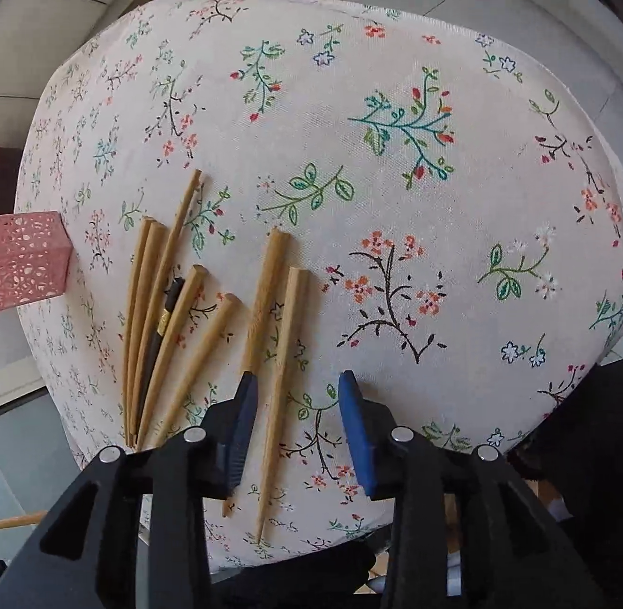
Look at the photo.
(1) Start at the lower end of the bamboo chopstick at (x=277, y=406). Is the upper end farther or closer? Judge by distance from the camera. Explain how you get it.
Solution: Ends: upper (x=298, y=268); lower (x=257, y=542)
Axis, lower to upper (right, down, forward): [0.16, -0.95, -0.28]
Result: Closer.
